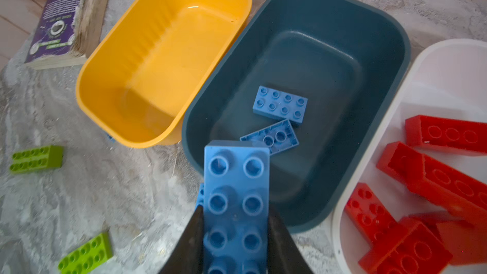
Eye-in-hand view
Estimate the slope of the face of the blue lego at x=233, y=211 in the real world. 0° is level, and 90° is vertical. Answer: 12°
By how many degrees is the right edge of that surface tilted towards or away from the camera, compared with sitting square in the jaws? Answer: 4° towards
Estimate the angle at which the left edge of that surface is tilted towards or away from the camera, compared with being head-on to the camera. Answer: 4° away
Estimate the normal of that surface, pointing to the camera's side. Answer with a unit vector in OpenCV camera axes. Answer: (-0.02, 0.02, -1.00)
